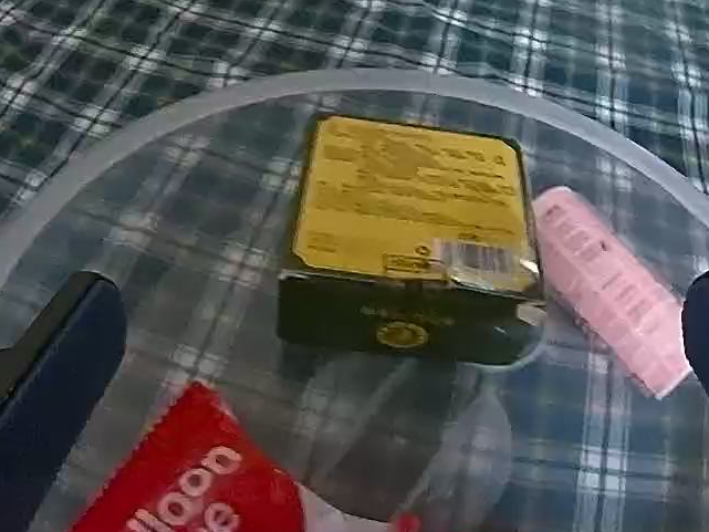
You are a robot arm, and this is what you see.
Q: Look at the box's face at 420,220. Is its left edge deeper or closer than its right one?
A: closer
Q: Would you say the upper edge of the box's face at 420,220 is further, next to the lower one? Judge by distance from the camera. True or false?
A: true
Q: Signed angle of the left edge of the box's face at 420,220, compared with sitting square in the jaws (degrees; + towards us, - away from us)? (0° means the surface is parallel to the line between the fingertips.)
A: 8
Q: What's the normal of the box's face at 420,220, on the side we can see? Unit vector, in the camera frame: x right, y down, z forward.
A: x=0.10, y=-0.63, z=-0.77
